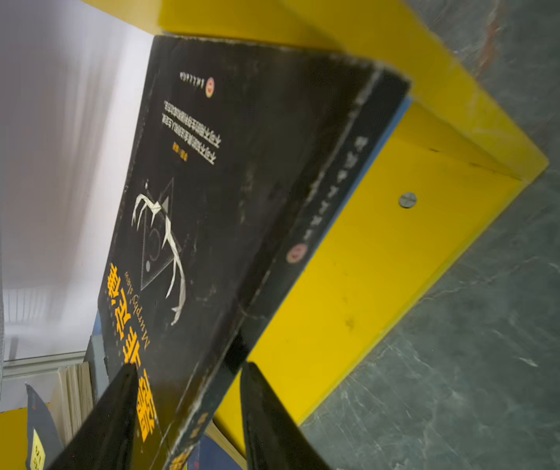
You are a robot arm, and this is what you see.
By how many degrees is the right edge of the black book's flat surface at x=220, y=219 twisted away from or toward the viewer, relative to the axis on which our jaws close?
toward by 60°
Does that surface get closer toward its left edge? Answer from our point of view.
no
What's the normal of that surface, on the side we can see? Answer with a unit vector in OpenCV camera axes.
[-0.65, -0.06, -0.76]
